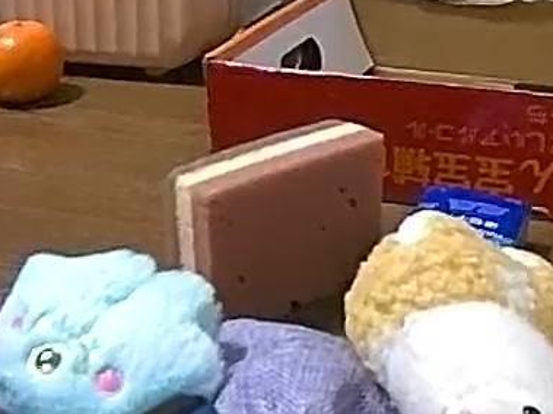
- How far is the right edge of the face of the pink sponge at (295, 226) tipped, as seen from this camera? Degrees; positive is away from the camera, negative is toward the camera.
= 42
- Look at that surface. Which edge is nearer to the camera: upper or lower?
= Upper
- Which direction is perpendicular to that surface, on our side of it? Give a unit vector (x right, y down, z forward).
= (0.62, 0.31, -0.72)
